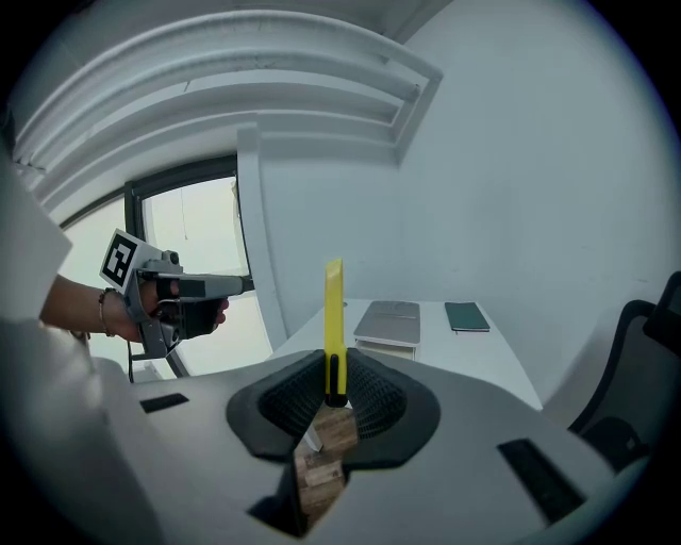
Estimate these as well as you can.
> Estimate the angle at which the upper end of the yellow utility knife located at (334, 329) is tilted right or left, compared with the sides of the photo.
1° left
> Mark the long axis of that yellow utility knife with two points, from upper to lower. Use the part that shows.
(334, 259) and (336, 407)
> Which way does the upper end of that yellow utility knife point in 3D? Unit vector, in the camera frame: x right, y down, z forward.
x=-0.02, y=-0.94, z=0.34
